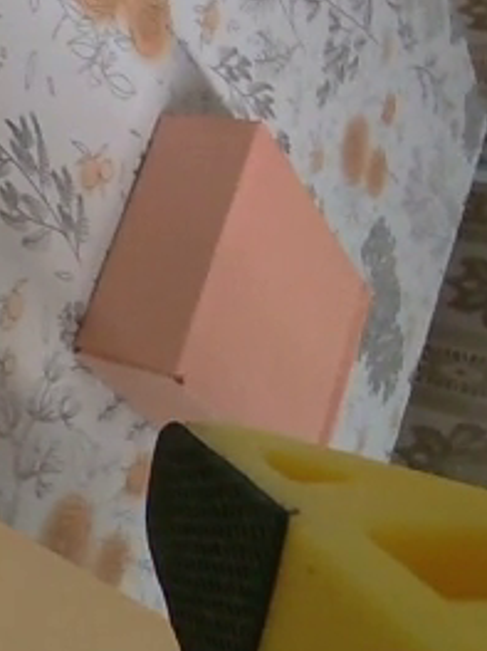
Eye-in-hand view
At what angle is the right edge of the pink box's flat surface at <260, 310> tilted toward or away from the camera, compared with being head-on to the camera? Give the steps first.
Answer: Normal (right, down, forward): x=0.90, y=0.19, z=-0.38
Result: 68 degrees away.
